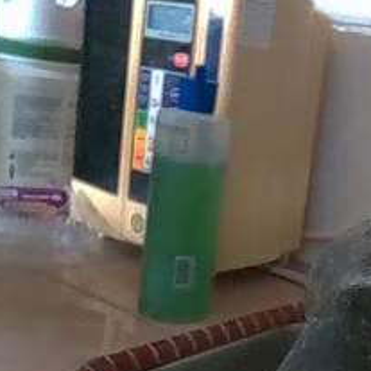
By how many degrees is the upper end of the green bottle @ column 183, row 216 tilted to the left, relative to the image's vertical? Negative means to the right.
-6
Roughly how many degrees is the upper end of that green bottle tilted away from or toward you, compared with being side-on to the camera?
toward by 12 degrees
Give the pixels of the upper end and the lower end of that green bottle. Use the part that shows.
column 194, row 112 and column 172, row 321
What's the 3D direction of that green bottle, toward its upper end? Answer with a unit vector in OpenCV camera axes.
x=0.11, y=-0.98, z=-0.16
